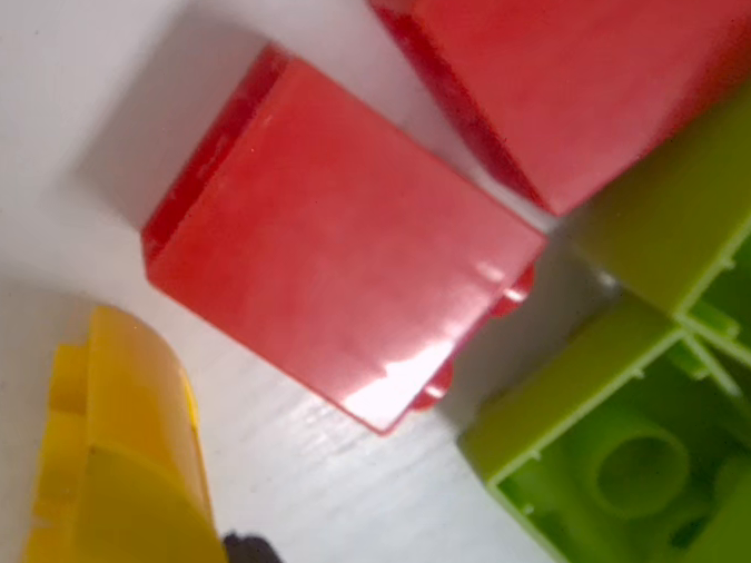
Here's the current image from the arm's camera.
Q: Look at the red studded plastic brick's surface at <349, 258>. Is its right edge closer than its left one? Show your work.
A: Normal (right, down, forward): [0.30, 0.41, -0.86]
Result: No
